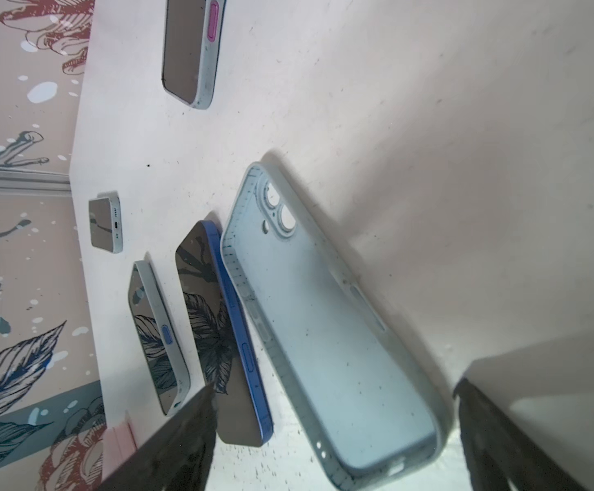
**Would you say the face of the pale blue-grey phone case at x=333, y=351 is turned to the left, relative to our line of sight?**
Yes.

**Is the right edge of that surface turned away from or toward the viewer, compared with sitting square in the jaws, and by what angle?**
40° toward.

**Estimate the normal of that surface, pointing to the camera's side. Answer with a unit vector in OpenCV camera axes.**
x=-0.75, y=0.08, z=-0.66

